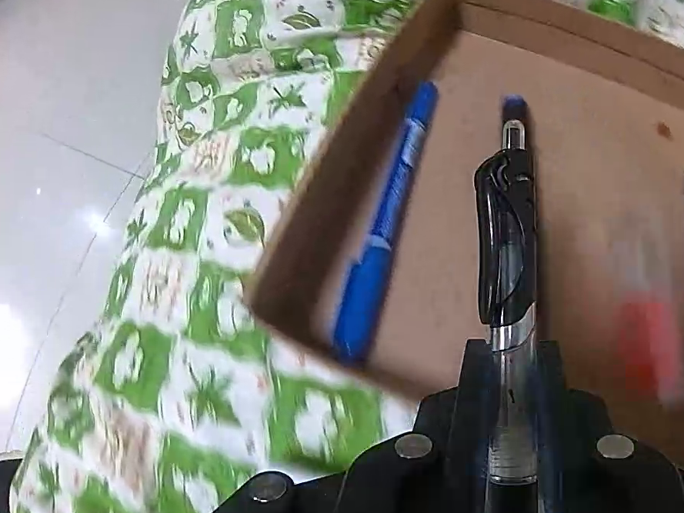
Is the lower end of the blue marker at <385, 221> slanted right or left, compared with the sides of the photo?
Left
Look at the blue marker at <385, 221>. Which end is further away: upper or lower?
The upper end
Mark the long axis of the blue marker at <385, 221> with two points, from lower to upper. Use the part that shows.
<347, 362> and <430, 81>
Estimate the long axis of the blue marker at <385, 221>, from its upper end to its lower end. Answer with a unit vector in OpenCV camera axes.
(-0.29, 0.89, -0.35)
